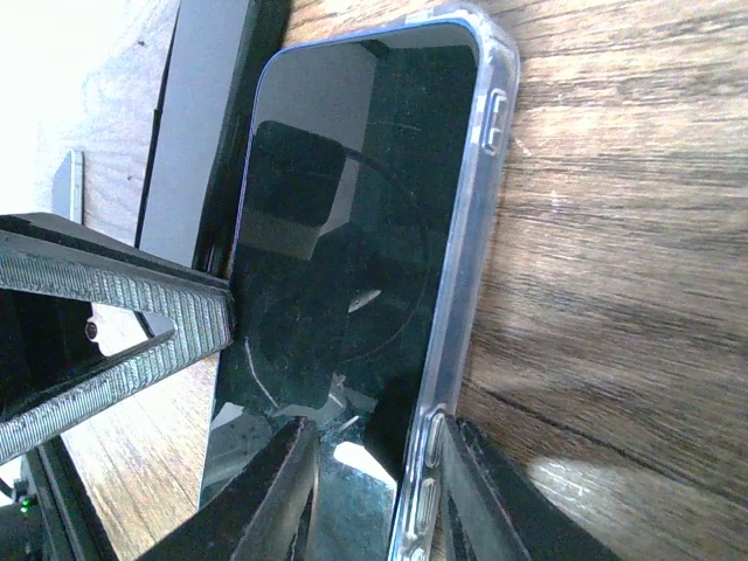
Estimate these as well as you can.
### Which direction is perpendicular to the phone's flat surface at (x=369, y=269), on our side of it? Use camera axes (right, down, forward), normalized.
x=-0.63, y=-0.03, z=-0.78

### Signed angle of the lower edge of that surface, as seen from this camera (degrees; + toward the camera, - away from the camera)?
4

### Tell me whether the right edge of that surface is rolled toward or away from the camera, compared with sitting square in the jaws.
Toward.

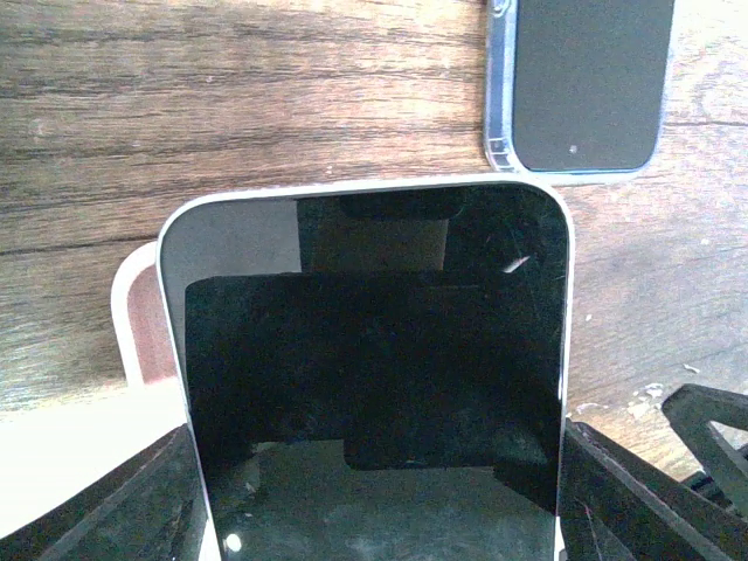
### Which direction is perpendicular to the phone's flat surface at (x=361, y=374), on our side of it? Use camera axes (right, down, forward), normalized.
x=-0.02, y=0.24, z=-0.97

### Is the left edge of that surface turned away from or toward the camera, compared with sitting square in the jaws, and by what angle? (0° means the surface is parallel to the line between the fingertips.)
Away by 1°.

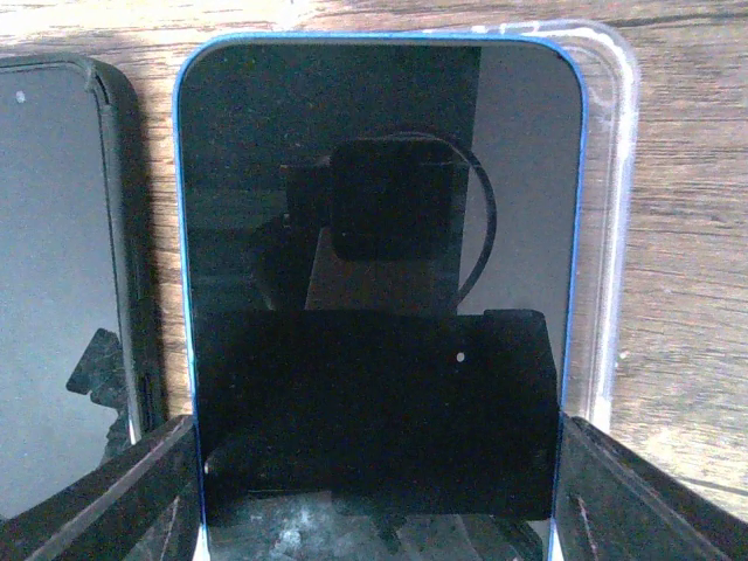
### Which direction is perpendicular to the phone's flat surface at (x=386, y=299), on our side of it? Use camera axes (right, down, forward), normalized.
x=0.00, y=0.13, z=-0.99

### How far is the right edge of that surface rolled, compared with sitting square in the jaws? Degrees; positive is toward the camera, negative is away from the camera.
-1

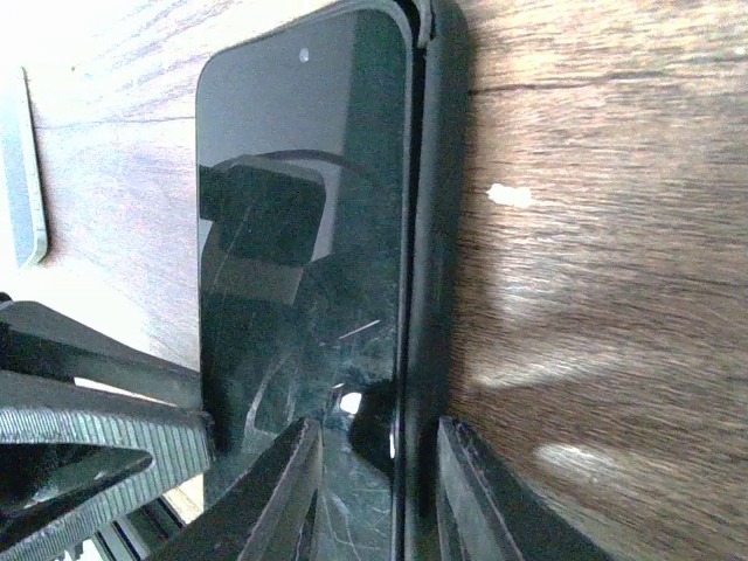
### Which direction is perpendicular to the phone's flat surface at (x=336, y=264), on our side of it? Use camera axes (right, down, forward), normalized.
x=-0.64, y=0.08, z=-0.76

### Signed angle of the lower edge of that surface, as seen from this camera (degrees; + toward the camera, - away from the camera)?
-5

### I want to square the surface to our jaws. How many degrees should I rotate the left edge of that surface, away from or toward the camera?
Turn it toward the camera by 40°.

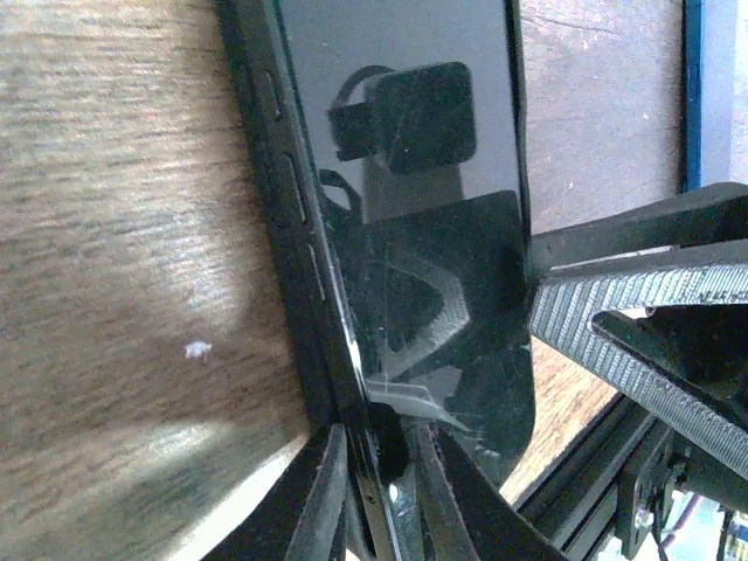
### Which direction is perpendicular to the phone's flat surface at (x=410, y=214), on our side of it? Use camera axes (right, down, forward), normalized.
x=0.65, y=0.12, z=-0.75

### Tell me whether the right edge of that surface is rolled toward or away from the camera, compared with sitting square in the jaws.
Away.

